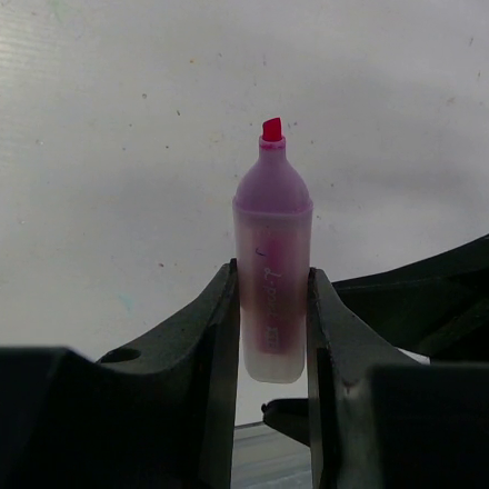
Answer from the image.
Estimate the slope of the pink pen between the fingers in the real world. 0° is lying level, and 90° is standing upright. 15°.
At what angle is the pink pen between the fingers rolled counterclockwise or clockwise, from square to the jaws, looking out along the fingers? 2° clockwise.
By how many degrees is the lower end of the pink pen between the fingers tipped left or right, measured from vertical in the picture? 1° left.
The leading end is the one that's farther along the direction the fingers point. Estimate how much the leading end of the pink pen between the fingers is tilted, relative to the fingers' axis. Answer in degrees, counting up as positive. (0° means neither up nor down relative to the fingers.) 70
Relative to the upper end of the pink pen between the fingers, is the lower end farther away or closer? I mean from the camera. Farther away.
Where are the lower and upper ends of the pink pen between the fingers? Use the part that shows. column 272, row 383 and column 275, row 119
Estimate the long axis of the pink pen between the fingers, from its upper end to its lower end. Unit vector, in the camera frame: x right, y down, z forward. x=0.03, y=0.84, z=0.55
